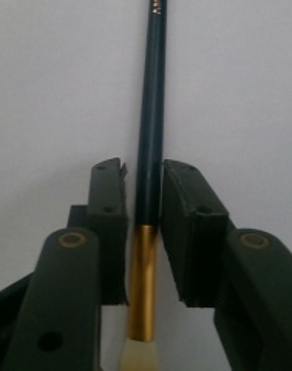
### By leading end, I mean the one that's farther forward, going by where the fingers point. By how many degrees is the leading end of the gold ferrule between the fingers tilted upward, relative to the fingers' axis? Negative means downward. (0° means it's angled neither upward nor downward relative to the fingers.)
62

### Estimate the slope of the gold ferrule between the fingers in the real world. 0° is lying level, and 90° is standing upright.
3 degrees.

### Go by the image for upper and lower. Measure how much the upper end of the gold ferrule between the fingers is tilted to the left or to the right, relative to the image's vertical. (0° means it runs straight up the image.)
2 degrees to the right.

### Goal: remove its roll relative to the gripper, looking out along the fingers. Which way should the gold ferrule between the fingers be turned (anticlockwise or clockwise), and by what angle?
Turn it 3 degrees anticlockwise.

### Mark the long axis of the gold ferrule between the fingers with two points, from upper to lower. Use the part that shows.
(x=145, y=225) and (x=141, y=340)

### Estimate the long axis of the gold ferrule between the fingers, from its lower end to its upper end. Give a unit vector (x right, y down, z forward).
x=0.03, y=-0.98, z=0.18

